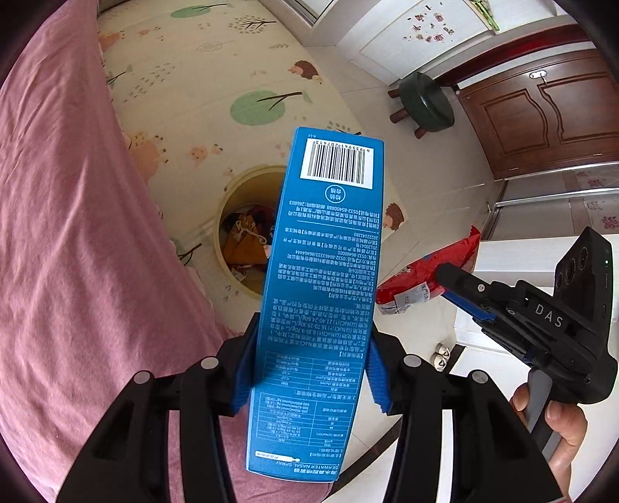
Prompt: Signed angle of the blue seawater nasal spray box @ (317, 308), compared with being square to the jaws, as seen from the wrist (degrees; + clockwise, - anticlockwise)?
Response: 9

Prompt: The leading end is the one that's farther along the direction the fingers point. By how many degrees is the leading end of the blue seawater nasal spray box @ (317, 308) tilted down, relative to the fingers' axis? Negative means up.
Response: -65

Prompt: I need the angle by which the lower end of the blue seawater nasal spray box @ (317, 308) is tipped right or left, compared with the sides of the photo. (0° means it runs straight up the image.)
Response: left by 8 degrees

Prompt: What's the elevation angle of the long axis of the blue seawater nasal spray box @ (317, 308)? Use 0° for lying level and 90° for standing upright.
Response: 4 degrees

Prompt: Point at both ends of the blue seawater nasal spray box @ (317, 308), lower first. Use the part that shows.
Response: (289, 480) and (340, 131)

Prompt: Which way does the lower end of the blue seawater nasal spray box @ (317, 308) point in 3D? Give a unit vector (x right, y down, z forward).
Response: [-0.15, 0.97, -0.19]

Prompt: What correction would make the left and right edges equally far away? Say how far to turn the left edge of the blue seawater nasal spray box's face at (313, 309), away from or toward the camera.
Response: turn it away from the camera by 3 degrees

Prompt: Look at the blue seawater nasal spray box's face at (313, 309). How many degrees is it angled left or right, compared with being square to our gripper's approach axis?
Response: right by 1 degree

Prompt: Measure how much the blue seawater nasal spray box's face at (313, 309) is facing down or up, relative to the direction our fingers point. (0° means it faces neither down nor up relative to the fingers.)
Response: up by 24 degrees

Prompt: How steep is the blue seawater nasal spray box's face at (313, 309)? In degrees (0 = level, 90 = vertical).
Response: 27 degrees

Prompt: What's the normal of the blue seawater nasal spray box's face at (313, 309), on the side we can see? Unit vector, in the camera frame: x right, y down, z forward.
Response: [0.03, -0.19, -0.98]

